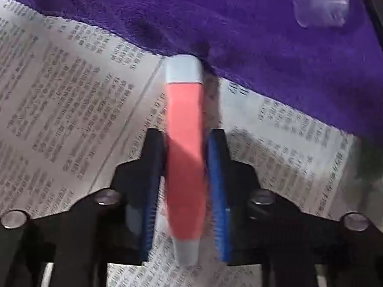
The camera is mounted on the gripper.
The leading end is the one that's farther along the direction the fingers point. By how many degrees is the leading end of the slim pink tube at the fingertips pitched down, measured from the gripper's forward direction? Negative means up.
-51
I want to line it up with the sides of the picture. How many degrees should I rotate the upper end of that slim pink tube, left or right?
turn it right by 1 deg
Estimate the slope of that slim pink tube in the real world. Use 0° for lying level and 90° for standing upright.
1 deg
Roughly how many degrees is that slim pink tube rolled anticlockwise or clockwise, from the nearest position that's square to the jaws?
anticlockwise by 1 deg
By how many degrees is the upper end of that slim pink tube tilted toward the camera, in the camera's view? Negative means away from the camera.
-6
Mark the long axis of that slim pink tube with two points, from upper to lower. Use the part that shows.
x=184, y=55 and x=186, y=266
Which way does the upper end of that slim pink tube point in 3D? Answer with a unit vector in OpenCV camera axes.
x=-0.02, y=-0.99, z=0.15
